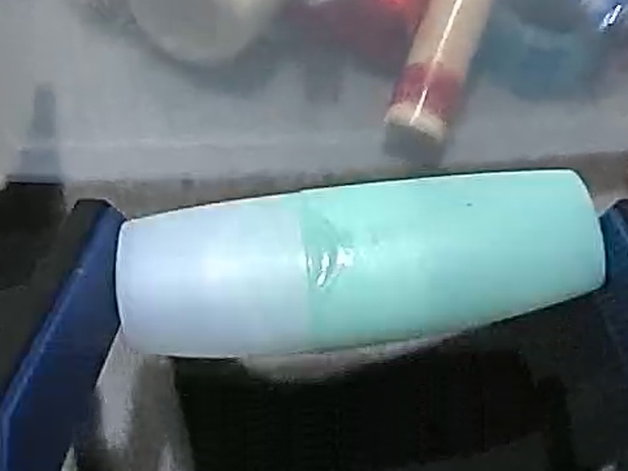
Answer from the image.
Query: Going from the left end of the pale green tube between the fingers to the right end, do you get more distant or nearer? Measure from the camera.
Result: more distant
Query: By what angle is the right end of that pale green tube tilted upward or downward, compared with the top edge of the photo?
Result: 8 degrees up
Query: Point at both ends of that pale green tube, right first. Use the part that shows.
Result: (599, 226) and (117, 295)
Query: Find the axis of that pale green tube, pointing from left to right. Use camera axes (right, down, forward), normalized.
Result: x=0.99, y=-0.13, z=0.09
